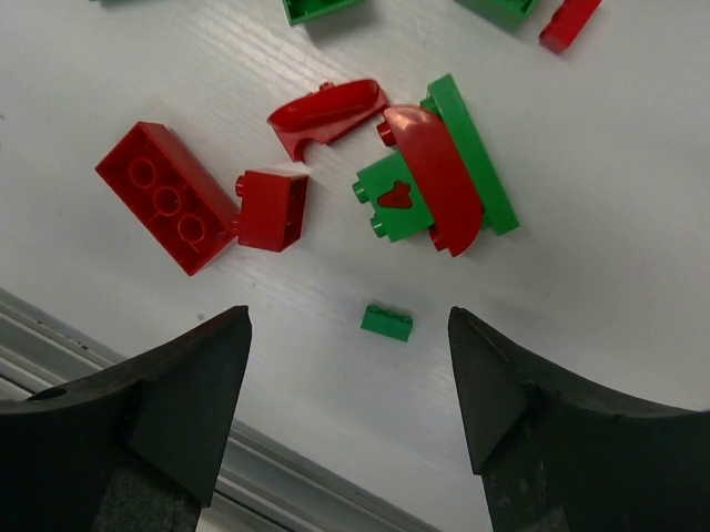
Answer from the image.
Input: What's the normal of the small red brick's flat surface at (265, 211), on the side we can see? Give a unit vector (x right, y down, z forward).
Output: x=-0.14, y=0.21, z=-0.97
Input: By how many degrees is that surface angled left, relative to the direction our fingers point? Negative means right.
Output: 8
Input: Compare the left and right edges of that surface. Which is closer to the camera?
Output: The right edge.
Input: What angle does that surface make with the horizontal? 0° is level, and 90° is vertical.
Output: 2°.
